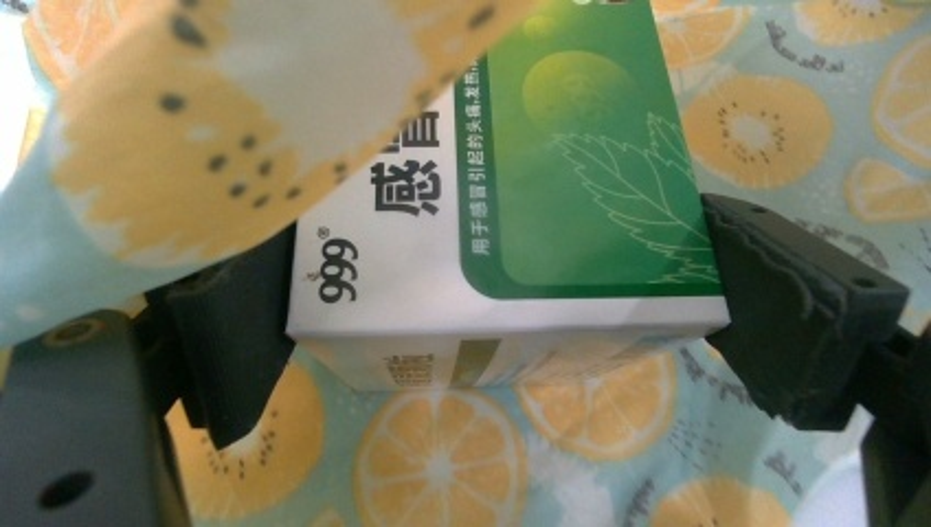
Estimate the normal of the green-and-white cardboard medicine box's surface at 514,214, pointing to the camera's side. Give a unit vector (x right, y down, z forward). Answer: (0.07, -0.29, -0.95)
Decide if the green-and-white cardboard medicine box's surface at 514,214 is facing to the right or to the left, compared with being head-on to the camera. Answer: to the right
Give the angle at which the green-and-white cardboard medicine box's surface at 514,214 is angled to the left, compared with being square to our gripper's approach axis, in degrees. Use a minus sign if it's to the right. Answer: -5
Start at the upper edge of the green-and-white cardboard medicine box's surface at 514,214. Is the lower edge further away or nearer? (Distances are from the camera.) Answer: nearer
